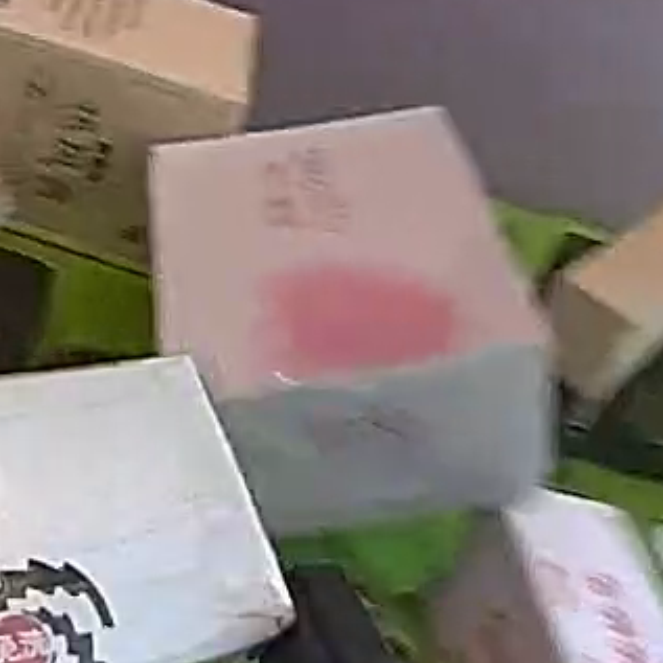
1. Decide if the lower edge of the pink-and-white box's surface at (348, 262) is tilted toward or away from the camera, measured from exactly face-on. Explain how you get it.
Normal (right, down, forward): x=-0.07, y=-0.80, z=-0.59
Result: Toward the camera
